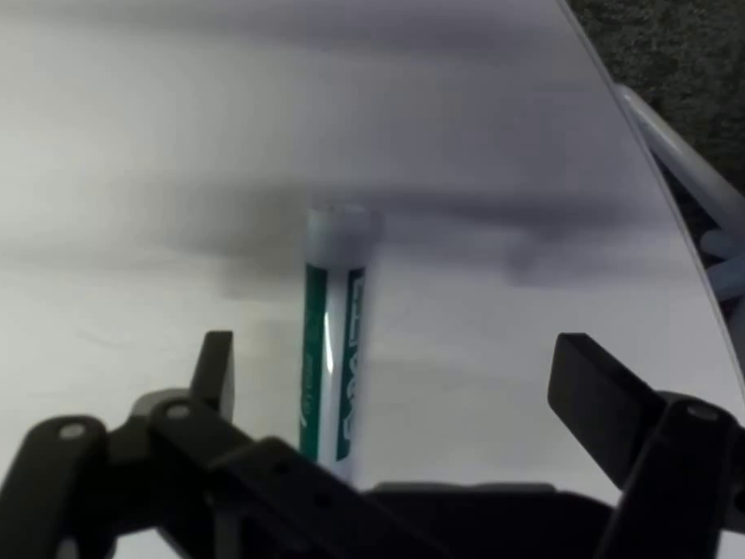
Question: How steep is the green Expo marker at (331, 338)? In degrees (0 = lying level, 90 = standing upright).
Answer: 4 degrees

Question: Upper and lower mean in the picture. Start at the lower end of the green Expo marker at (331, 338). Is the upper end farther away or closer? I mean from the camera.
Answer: Closer

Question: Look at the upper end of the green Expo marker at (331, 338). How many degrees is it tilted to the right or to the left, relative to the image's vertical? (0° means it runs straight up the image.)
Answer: Right by 3 degrees

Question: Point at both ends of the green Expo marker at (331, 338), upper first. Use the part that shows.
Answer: (338, 204) and (323, 478)

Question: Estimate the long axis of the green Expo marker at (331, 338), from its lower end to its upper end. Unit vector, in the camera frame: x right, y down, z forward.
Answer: [0.07, -0.97, -0.25]

